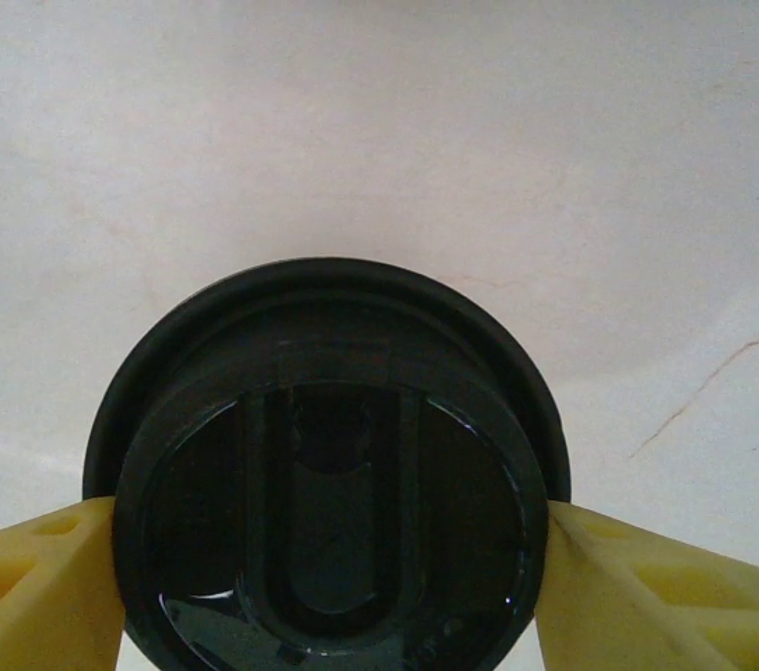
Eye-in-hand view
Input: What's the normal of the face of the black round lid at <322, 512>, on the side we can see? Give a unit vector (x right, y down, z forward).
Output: (0.11, 0.15, -0.98)
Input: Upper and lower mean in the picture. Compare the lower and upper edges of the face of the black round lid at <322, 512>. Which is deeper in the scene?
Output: The lower edge
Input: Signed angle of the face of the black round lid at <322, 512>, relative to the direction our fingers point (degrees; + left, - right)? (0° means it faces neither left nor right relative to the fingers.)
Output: -1
